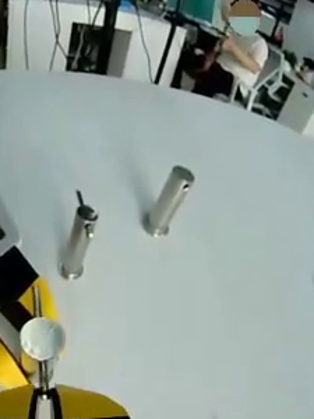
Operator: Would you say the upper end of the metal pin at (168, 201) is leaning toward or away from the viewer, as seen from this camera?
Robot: Toward
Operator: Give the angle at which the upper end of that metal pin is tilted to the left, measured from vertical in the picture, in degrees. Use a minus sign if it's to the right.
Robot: -28
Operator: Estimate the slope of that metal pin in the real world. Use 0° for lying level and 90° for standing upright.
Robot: 88 degrees
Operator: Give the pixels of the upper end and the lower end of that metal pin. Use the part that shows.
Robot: (186, 168) and (150, 234)
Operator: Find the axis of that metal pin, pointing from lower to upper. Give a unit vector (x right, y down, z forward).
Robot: [0.39, -0.70, -0.60]
